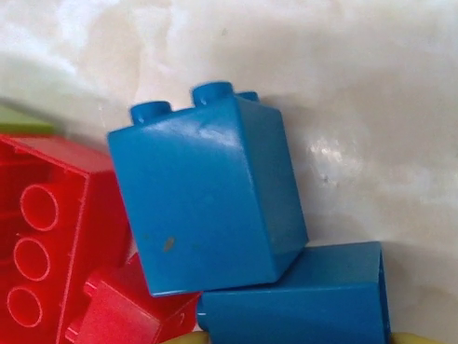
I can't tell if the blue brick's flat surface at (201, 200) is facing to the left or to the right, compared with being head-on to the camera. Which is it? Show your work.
Normal (right, down, forward): (-0.35, 0.11, -0.93)
Result: to the left
